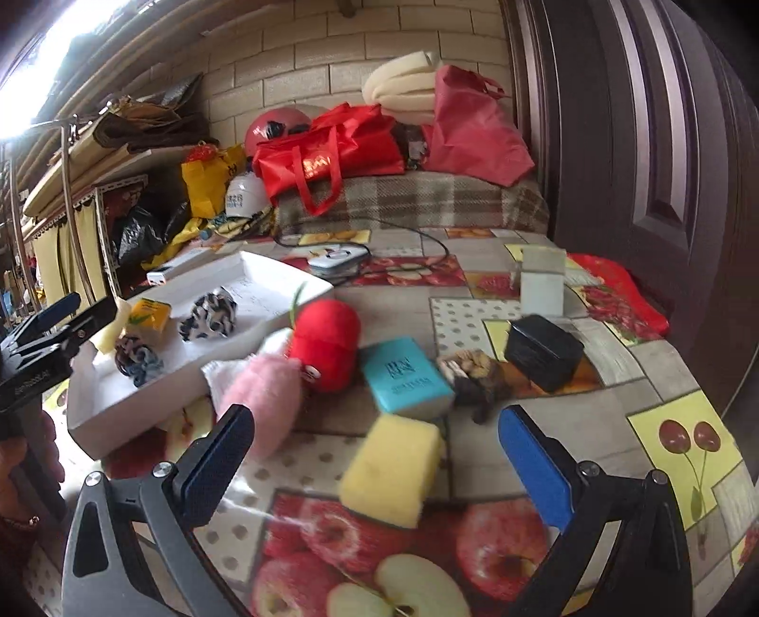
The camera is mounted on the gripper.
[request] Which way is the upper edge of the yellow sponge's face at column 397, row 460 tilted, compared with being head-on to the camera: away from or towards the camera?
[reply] Away from the camera
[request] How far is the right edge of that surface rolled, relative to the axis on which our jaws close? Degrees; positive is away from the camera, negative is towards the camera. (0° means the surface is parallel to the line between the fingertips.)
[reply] -6
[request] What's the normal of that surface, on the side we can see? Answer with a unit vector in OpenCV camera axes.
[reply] (-0.09, -0.87, -0.48)
